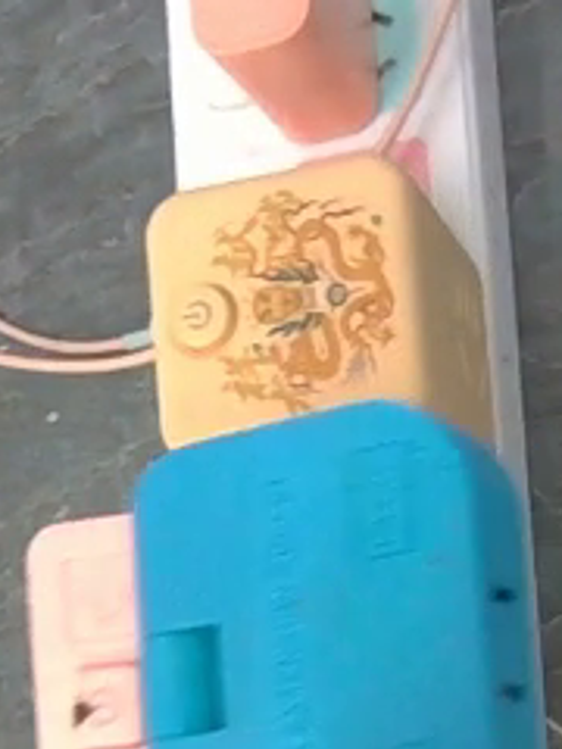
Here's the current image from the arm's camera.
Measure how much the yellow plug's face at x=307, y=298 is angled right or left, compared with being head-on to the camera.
23 degrees left.
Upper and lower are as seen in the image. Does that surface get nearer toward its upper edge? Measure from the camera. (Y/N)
N
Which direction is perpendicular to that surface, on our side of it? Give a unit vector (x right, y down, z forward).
(-0.39, -0.26, -0.88)
